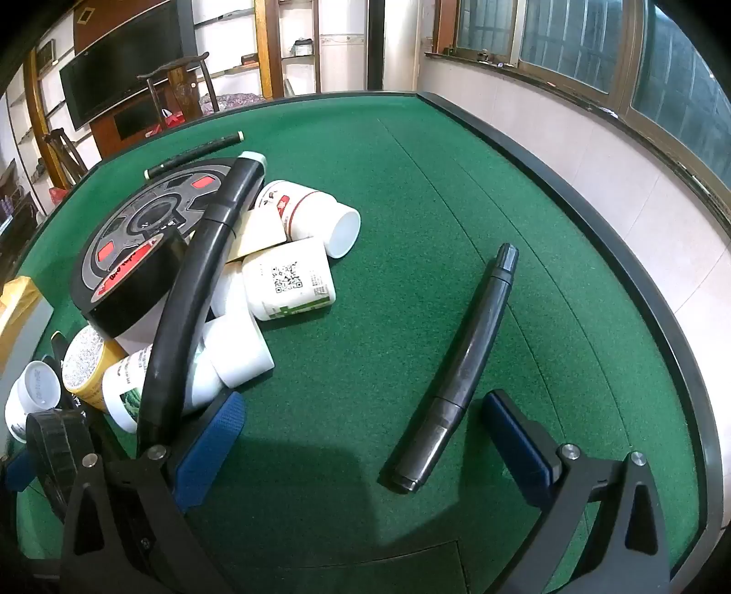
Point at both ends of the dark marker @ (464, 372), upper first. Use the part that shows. (512, 245) and (400, 491)
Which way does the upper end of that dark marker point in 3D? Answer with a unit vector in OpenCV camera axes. (0.53, -0.68, 0.51)
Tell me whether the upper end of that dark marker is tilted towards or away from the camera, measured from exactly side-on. Away
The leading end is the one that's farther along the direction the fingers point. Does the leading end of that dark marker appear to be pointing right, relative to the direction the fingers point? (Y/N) Y
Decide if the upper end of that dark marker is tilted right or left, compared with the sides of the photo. Right
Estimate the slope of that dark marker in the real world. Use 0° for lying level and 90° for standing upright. 2 deg
